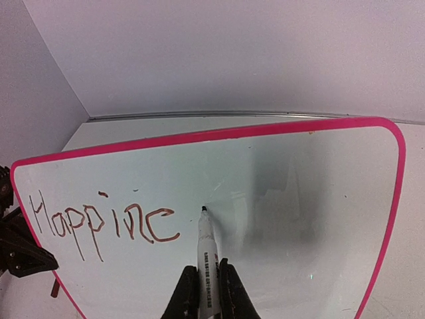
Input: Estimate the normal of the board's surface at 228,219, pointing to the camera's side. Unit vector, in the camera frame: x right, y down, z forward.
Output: [-0.15, 0.29, -0.94]
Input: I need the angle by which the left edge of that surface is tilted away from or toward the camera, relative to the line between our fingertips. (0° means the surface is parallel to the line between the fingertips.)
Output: Away by 10°
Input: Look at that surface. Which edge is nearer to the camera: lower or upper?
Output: Upper
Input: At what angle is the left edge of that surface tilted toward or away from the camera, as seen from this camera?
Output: Away by 6°
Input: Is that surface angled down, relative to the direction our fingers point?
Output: No
